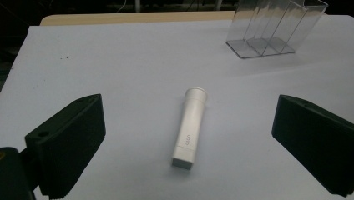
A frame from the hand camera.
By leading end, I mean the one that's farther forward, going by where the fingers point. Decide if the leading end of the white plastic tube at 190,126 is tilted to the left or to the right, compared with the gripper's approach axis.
right
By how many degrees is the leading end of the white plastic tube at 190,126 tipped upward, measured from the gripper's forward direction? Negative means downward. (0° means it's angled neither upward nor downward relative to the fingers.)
30
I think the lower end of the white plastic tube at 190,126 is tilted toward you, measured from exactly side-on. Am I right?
yes
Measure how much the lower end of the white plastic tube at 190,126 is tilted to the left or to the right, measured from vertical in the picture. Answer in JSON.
{"direction": "left", "degrees": 13}
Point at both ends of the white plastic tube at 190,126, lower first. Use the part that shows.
180,167 and 198,87
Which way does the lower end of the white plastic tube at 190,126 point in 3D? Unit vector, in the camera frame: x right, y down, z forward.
(-0.23, 0.73, -0.64)
